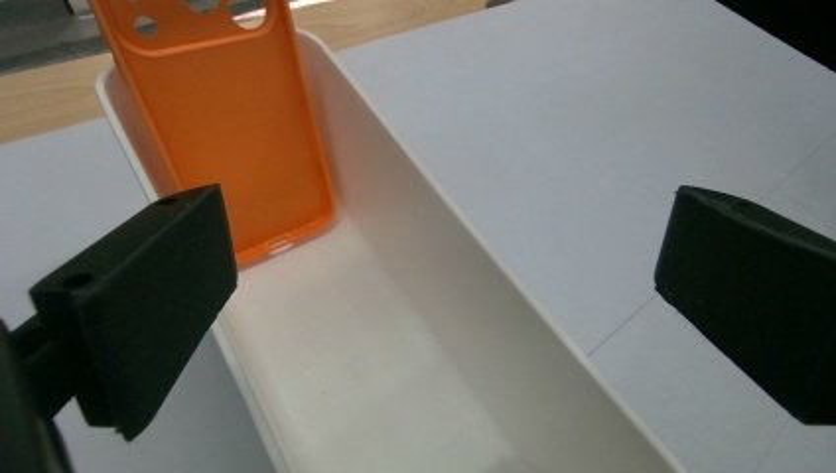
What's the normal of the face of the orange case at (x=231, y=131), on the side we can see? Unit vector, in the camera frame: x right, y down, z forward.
[0.54, 0.43, -0.73]

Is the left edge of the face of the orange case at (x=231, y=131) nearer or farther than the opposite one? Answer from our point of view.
Nearer

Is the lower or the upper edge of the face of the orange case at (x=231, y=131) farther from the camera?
Lower

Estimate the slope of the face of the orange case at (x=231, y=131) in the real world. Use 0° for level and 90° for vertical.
63°

